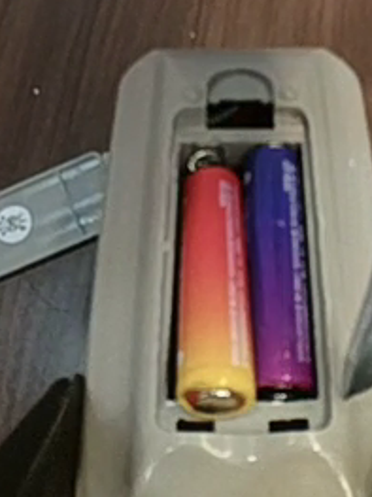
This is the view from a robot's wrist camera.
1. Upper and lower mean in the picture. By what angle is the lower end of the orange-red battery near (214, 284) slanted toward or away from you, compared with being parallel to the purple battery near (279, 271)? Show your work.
Ends: lower (216, 418); upper (212, 150)
Axis, upper to lower (right, down, forward): x=-0.02, y=0.83, z=-0.56
Other ends: lower (284, 397); upper (272, 145)
Other axis, upper to lower: x=-0.04, y=0.88, z=-0.47
Result: 6 deg toward me
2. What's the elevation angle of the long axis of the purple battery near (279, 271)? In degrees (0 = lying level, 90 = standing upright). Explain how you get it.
Ends: upper (272, 145); lower (284, 397)
Axis, lower to upper (right, down, forward): x=0.04, y=-0.88, z=0.47
Up: x=-0.10, y=-0.31, z=-0.94
Result: 10 deg
